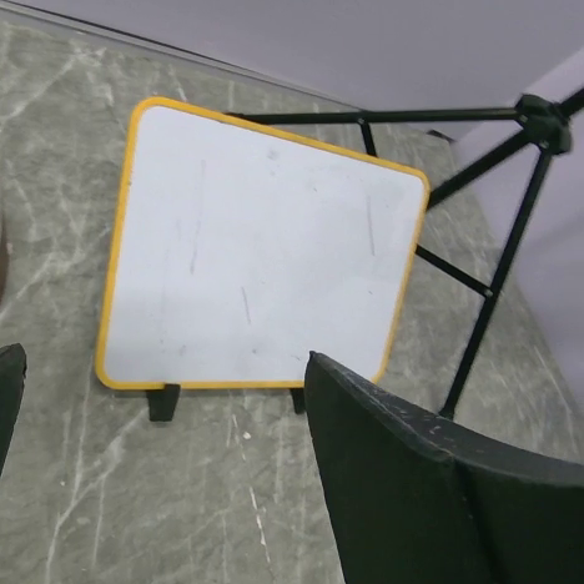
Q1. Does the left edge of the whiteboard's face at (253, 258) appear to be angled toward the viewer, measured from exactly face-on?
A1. Yes.

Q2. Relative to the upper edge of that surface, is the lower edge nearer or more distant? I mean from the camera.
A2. More distant.

